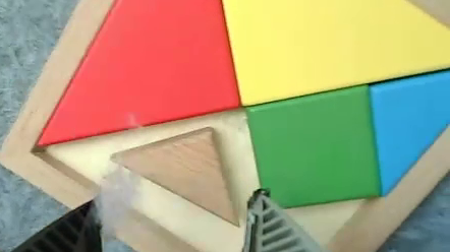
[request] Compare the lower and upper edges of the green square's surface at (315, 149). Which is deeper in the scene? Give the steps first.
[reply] Normal (right, down, forward): [0.07, 0.24, -0.97]
Result: the lower edge
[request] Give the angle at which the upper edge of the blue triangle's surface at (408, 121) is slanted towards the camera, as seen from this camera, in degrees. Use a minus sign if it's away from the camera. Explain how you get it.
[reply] Normal (right, down, forward): [0.06, 0.25, -0.97]
Result: 15
